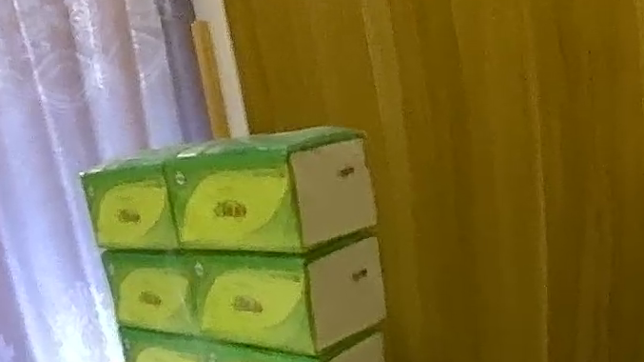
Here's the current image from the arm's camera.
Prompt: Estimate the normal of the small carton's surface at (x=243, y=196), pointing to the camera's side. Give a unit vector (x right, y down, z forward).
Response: (-0.61, 0.16, -0.78)

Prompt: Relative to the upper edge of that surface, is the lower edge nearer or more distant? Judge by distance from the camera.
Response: more distant

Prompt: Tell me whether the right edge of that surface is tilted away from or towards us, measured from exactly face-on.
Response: towards

